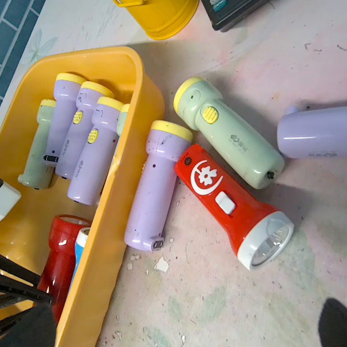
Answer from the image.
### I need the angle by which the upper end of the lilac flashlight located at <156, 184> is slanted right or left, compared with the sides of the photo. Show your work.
Ends: upper <171, 122>; lower <140, 249>
Result: Right by 14°.

